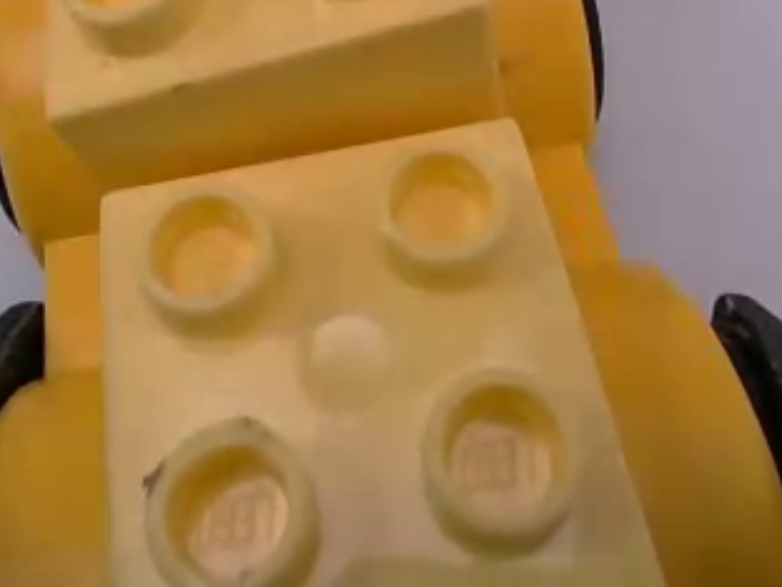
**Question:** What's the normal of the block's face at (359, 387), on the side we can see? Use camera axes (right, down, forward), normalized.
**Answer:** [-0.03, -0.33, -0.94]

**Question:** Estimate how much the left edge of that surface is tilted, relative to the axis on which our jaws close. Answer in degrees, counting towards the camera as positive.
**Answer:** -1

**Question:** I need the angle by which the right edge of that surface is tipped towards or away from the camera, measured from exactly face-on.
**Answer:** towards by 4 deg

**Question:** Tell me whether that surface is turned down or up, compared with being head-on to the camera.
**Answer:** up

